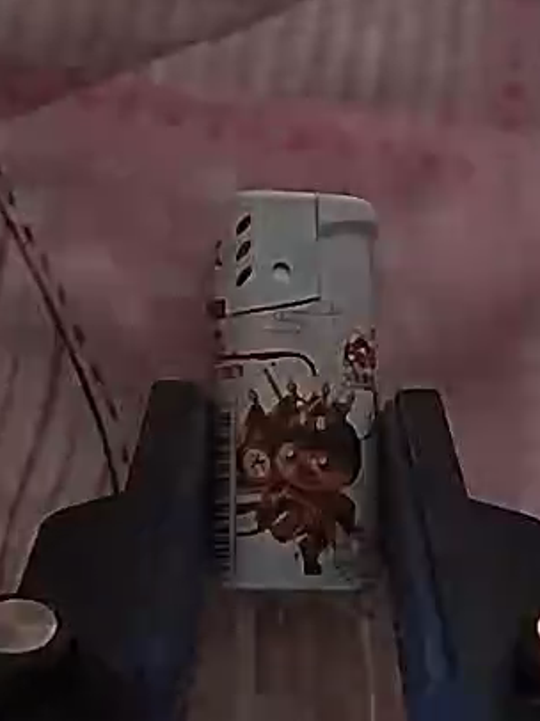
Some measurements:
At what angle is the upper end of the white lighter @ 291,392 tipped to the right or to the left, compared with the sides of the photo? 1° to the right.
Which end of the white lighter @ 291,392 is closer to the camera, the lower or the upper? The lower end.
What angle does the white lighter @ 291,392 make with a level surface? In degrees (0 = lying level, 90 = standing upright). 0°.
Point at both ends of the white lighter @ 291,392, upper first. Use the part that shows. 294,191 and 288,591
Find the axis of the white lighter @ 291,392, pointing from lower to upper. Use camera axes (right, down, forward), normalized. [0.02, -0.97, 0.24]
